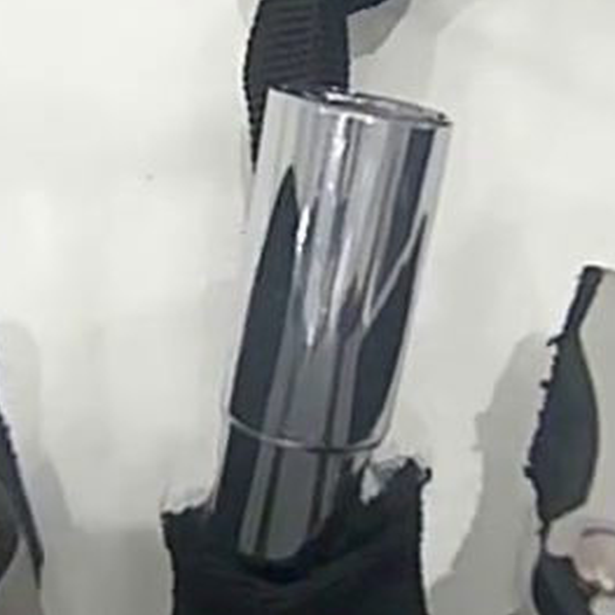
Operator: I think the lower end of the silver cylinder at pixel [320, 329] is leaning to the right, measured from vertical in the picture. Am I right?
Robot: No
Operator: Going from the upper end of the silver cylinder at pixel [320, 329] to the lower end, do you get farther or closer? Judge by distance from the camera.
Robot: Farther
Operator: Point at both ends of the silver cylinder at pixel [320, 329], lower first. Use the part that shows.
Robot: [274, 566] and [365, 95]
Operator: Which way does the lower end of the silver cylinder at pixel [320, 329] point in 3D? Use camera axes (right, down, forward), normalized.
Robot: [-0.18, 0.97, 0.18]
